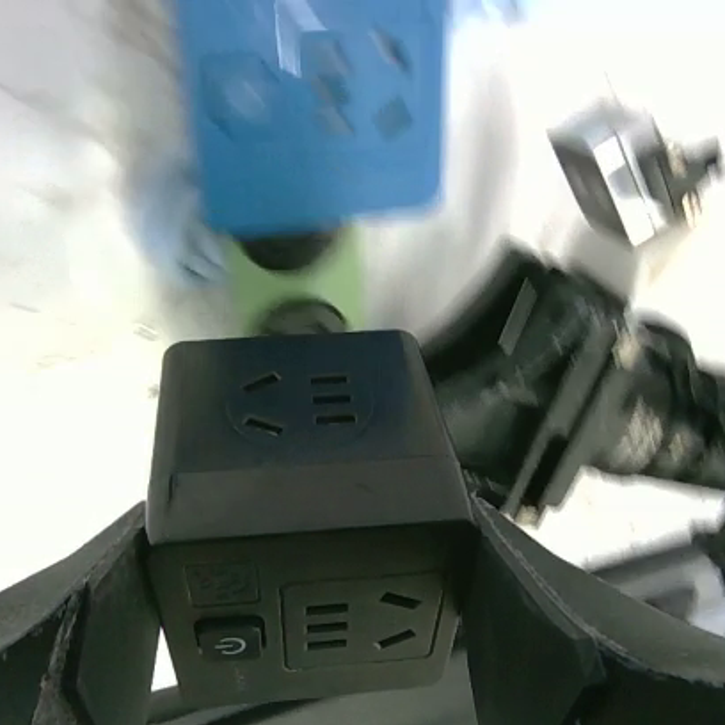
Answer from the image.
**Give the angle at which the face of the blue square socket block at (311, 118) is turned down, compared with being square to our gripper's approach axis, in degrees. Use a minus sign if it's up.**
-21

